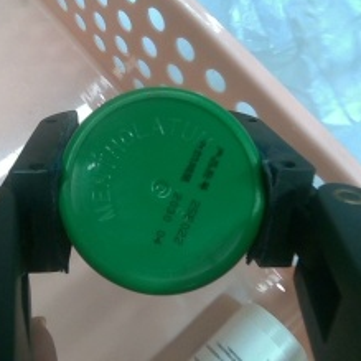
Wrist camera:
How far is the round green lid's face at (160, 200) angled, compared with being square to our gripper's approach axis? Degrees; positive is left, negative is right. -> 0
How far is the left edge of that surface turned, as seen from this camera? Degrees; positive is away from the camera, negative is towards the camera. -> -4
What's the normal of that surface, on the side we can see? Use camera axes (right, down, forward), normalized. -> [0.13, -0.04, -0.99]
